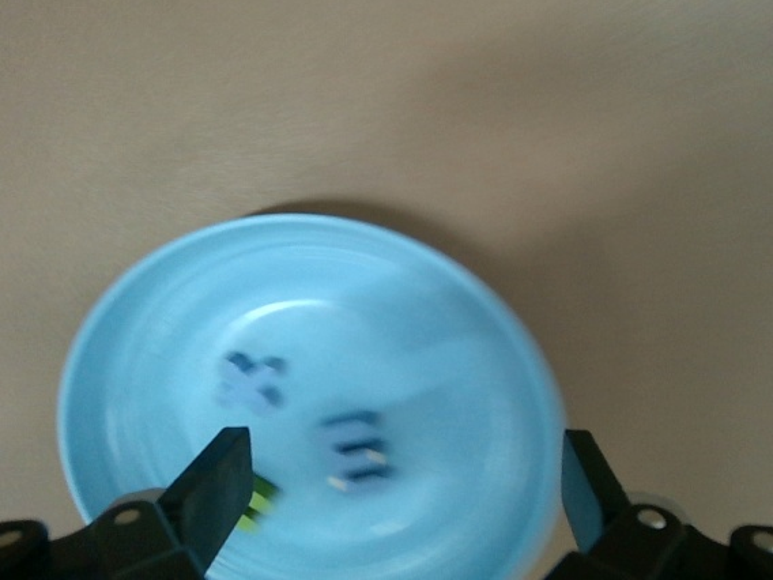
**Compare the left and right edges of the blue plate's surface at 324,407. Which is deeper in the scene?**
The left edge.

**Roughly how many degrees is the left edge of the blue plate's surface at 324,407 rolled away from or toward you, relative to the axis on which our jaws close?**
1° away from me.

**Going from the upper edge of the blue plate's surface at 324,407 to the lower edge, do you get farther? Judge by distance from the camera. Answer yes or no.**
Yes.

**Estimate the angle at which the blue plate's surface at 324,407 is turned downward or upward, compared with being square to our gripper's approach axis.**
9° downward.

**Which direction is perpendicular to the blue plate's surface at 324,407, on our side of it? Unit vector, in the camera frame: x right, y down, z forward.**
[-0.11, 0.29, -0.95]

